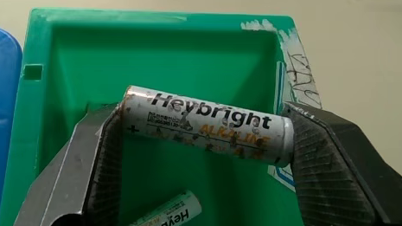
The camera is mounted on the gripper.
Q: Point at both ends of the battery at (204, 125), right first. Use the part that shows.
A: (294, 147) and (121, 105)
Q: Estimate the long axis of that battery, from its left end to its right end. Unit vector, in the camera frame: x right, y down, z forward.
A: (0.97, 0.23, 0.01)
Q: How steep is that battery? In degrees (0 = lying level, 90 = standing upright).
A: 10°.
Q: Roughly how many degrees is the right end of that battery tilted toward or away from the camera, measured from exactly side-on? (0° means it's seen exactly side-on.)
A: Away by 1°.
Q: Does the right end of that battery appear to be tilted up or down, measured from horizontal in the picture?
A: Down.
